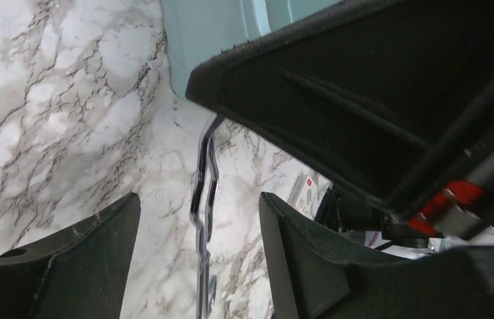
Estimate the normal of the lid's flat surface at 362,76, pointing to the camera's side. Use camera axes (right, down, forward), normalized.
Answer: [-0.27, 0.44, -0.86]
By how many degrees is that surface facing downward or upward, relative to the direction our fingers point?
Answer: 21 deg up
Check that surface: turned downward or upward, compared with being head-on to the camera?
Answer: Down
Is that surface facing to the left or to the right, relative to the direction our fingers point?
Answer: Left
